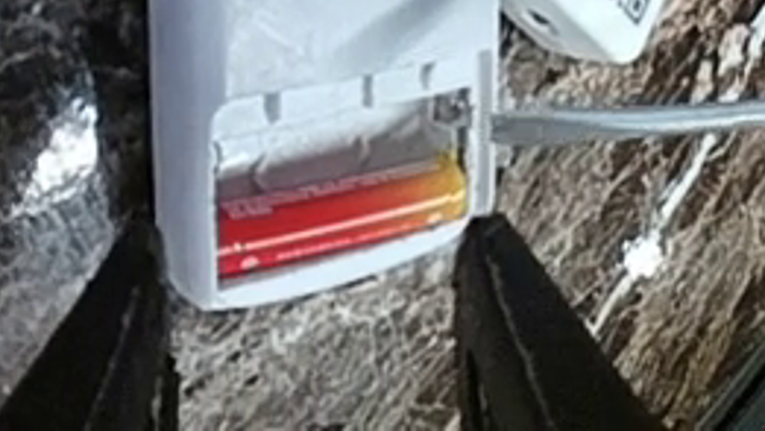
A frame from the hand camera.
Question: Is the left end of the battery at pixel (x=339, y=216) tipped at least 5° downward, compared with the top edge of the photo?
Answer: Yep

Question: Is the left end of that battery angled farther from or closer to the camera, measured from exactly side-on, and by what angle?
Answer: Closer to the camera by 31°

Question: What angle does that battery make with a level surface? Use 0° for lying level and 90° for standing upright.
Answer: 4°

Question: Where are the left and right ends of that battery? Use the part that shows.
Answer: (x=211, y=244) and (x=467, y=183)

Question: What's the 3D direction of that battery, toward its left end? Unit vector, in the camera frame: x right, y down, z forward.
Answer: [-0.82, 0.21, -0.53]

